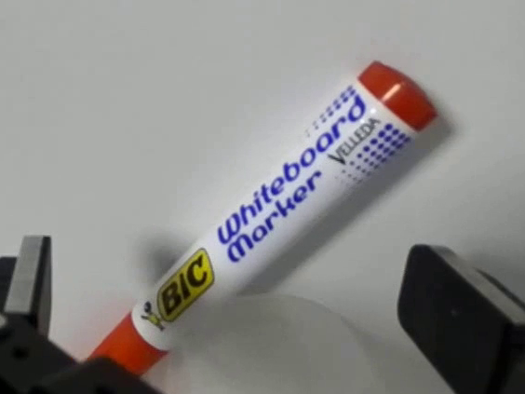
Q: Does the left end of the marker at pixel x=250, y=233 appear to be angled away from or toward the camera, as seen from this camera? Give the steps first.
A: Ends: left x=102, y=368; right x=415, y=83
Axis, right to left (right, down, forward): [-0.69, 0.67, 0.28]
Result: away
